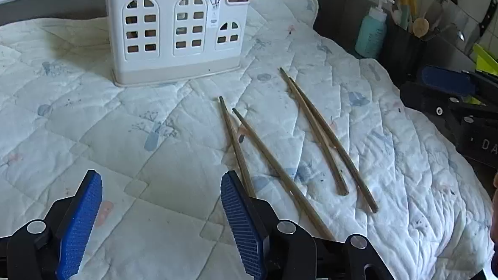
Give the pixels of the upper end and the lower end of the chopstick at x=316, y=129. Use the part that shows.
x=280, y=67 and x=345, y=195
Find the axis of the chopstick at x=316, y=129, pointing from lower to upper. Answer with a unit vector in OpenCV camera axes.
x=-0.19, y=-0.71, z=0.68
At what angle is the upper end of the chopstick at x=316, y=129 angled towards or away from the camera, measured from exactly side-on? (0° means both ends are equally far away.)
away by 43 degrees
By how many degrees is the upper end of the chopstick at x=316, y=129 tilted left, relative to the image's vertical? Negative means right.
27
